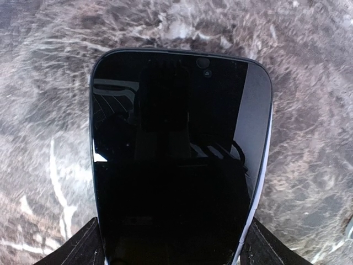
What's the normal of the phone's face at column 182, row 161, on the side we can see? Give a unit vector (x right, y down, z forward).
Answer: [0.02, 0.07, -1.00]
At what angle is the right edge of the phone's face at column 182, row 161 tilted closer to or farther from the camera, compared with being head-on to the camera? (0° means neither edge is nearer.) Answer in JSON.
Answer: {"direction": "farther", "degrees": 3}
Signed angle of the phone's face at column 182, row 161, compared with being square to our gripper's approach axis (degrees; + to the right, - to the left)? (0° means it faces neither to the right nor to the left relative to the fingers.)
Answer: 0
